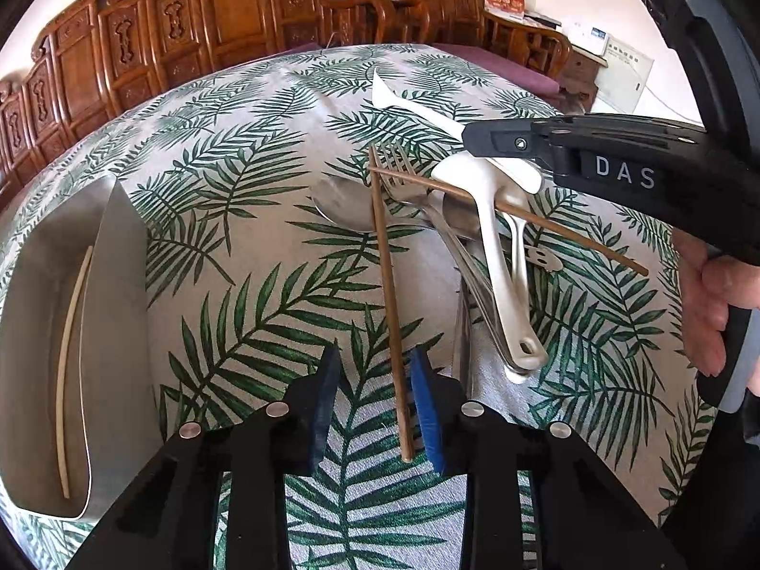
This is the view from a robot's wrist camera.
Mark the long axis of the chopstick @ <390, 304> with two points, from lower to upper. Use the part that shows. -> <408, 462> and <370, 146>
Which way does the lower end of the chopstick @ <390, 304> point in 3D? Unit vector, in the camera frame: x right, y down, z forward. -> [0.09, 0.86, -0.50]
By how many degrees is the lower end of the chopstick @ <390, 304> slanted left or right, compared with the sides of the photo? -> 7° right.
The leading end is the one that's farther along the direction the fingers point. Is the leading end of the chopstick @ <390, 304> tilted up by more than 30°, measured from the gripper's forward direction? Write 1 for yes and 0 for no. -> 1
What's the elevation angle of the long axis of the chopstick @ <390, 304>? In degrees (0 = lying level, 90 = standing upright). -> 2°.
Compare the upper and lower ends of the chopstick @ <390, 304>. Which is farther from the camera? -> Upper.
